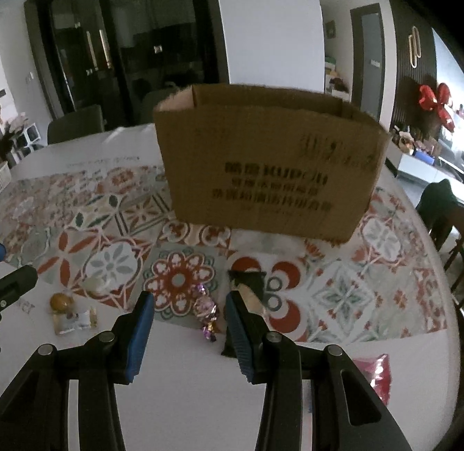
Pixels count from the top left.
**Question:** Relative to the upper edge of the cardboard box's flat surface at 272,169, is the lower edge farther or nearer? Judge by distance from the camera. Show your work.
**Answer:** Normal (right, down, forward): (-0.16, 0.71, -0.68)
Result: farther

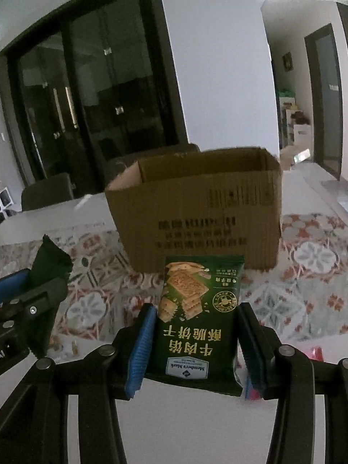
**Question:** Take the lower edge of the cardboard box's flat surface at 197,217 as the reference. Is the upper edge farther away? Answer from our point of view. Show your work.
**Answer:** Normal (right, down, forward): (-0.19, 0.57, -0.80)
Result: no

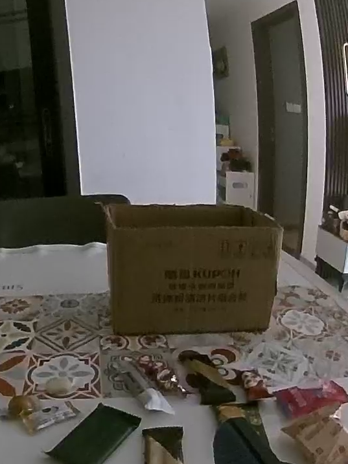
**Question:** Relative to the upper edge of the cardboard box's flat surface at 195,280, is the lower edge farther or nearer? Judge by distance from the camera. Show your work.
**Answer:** Normal (right, down, forward): (0.18, 0.28, -0.94)
Result: farther

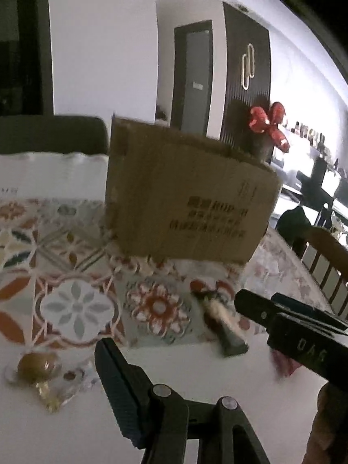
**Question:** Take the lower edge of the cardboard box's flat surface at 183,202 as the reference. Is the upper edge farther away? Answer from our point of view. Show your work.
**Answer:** Normal (right, down, forward): (0.34, 0.58, -0.74)
Result: no

